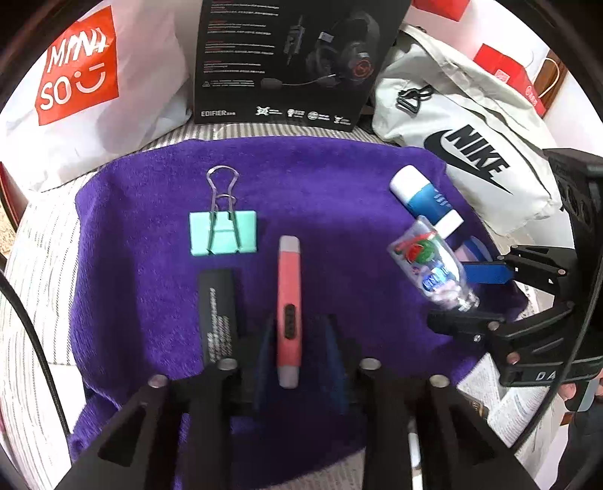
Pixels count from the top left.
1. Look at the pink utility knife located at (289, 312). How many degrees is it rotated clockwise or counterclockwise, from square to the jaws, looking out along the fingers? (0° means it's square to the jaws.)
Counterclockwise by 1 deg.
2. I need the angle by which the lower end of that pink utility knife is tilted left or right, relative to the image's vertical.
0 deg.
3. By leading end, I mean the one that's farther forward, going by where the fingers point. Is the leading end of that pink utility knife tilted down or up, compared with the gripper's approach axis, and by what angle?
Up by 47 deg.
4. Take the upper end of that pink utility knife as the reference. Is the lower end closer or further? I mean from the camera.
Closer.
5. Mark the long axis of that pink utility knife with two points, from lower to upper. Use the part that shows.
(289, 388) and (289, 235)
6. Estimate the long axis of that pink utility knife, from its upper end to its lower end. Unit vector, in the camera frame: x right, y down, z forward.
(0.02, 0.85, -0.53)
